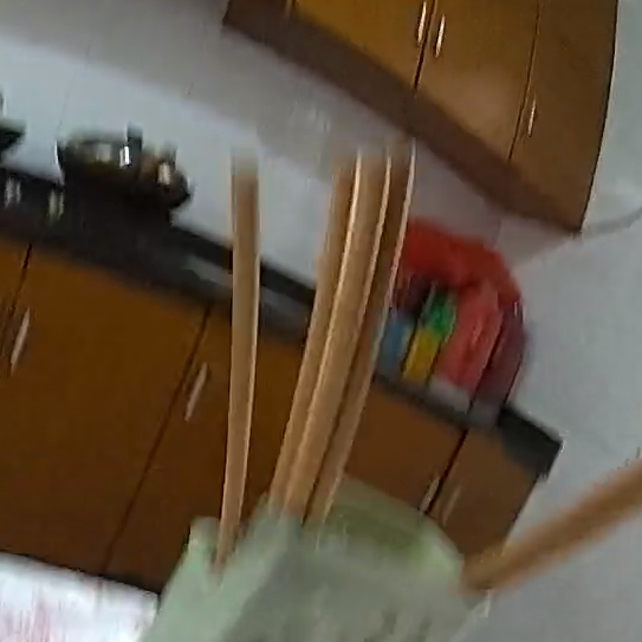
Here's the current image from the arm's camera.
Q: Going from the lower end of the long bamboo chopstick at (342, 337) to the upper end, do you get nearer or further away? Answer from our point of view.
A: Nearer.
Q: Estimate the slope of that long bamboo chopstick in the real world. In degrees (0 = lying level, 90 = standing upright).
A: 69°.
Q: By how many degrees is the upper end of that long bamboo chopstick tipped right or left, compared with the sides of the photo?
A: Right by 13°.
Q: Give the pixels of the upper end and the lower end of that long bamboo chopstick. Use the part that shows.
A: (375, 157) and (290, 515)
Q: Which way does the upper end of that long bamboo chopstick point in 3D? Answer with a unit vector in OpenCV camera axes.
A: [0.26, -0.90, -0.34]
